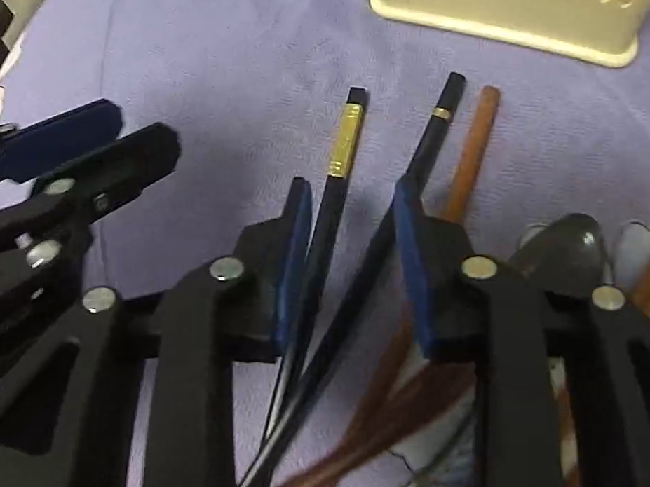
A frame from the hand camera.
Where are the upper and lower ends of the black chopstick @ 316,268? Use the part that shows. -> 359,88 and 273,444
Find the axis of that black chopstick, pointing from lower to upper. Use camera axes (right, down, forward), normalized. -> (0.23, -0.96, 0.16)
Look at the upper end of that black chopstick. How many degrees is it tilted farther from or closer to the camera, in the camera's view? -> farther by 7 deg
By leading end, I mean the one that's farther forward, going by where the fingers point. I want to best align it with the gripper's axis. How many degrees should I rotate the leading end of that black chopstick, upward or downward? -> turn it down by 43 deg
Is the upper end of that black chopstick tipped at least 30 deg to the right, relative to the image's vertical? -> no
